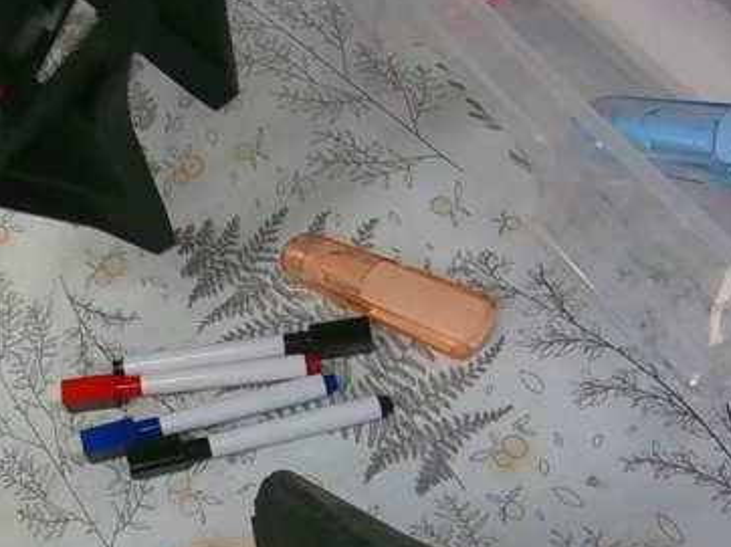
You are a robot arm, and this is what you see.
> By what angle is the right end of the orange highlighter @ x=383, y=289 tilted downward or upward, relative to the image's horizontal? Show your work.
Ends: right x=489, y=334; left x=284, y=246
Result: down by 23 degrees
